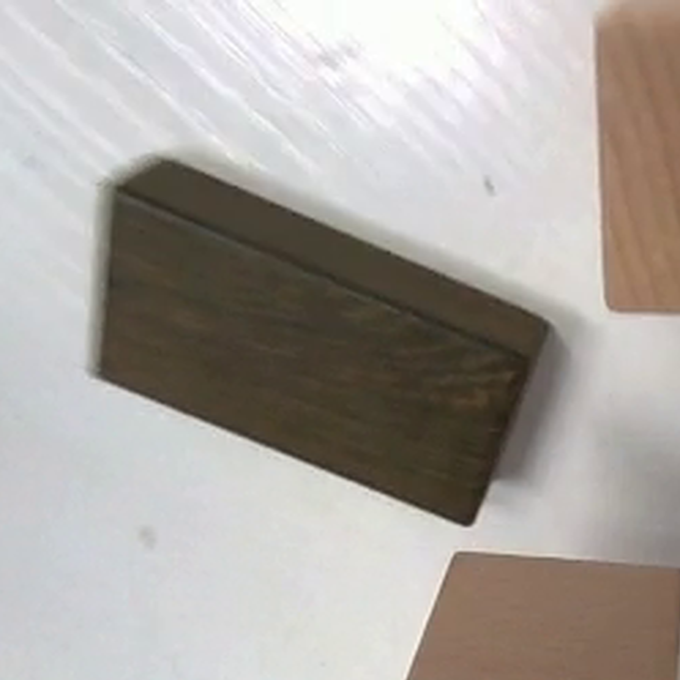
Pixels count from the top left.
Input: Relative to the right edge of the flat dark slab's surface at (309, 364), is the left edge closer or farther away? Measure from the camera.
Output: farther away
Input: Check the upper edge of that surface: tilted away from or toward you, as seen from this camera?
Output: toward me
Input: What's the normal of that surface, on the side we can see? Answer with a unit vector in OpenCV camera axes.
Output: [-0.35, 0.38, -0.85]
